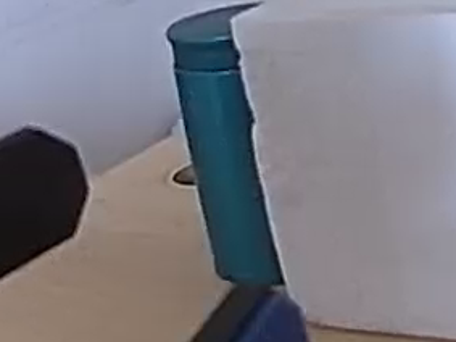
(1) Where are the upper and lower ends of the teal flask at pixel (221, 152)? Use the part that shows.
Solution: (198, 11) and (252, 291)
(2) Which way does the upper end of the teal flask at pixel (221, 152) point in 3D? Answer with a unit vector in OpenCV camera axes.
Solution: [-0.18, -0.93, -0.31]
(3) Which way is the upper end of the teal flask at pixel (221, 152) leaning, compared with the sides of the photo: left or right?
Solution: Left.
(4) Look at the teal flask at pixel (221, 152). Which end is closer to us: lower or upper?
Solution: The upper end.
